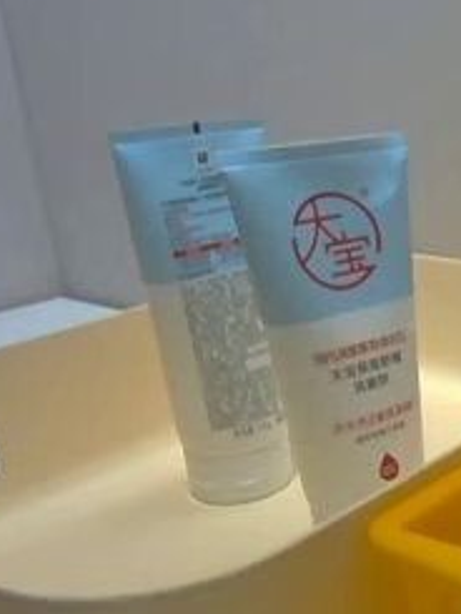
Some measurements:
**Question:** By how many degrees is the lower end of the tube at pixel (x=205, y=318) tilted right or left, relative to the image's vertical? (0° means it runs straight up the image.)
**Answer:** right by 14 degrees

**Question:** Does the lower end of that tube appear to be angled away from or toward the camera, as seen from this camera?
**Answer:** away

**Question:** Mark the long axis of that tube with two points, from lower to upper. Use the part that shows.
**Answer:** (x=250, y=500) and (x=158, y=126)

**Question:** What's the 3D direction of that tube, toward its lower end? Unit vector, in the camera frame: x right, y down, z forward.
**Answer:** [0.19, 0.95, 0.23]

